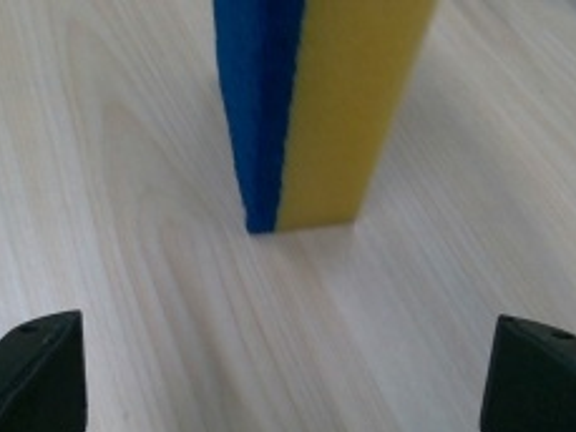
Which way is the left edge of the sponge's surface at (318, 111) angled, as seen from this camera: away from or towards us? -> Towards.
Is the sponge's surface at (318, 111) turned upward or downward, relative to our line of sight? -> Down.
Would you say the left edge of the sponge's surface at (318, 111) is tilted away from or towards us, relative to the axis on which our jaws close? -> Towards.
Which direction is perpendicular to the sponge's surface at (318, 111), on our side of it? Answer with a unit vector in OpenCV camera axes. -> x=0.18, y=0.85, z=-0.50
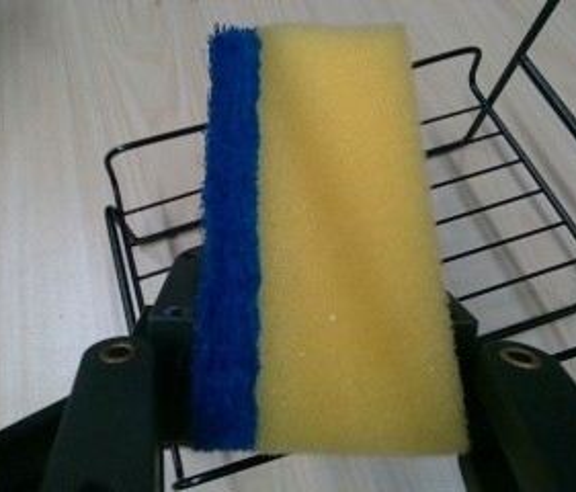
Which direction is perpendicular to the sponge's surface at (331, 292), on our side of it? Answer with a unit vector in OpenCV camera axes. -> x=0.07, y=-0.30, z=-0.95
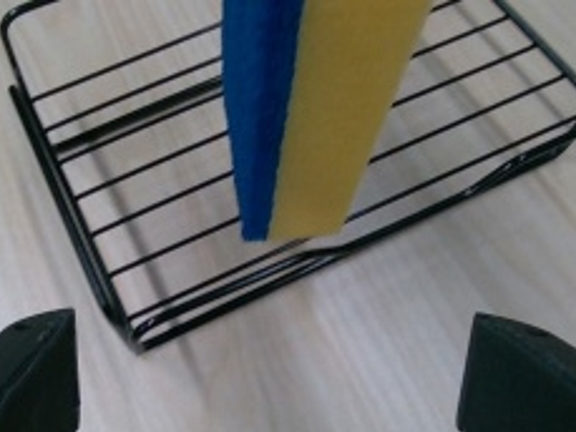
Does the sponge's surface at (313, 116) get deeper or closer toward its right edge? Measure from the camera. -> Deeper.
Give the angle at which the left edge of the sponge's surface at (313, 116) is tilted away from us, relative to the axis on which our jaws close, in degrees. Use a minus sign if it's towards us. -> -2
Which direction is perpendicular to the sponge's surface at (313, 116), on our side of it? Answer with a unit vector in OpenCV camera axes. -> x=0.09, y=0.84, z=-0.53
